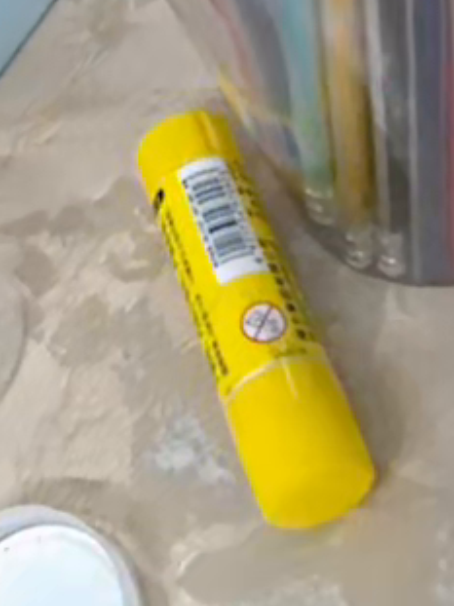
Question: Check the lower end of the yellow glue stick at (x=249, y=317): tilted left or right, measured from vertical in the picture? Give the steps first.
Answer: Ends: lower (x=330, y=521); upper (x=169, y=118)
Result: right

